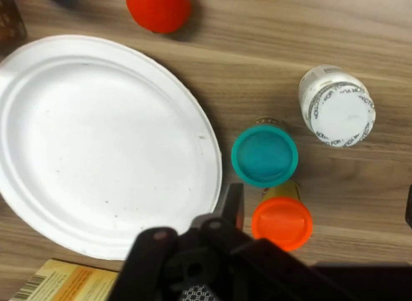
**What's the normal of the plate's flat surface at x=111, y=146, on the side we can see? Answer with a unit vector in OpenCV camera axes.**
(-0.22, 0.38, -0.90)

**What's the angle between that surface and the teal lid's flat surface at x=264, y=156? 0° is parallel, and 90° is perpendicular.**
0°

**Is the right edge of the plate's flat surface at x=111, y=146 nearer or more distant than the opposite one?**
Nearer

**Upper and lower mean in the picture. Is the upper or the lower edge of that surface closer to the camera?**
Upper

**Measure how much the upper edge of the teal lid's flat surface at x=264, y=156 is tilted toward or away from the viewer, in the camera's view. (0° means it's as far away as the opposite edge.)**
Toward by 23°

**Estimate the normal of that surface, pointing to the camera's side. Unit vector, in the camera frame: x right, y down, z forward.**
(-0.21, 0.38, -0.90)

